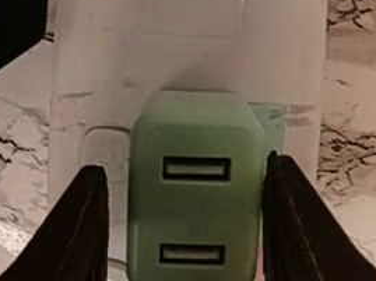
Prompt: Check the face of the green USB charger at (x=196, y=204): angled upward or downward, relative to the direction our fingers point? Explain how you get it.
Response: Normal (right, down, forward): x=-0.02, y=0.21, z=-0.98
Fingers: x=-0.03, y=-0.76, z=0.65
Result: Upward.

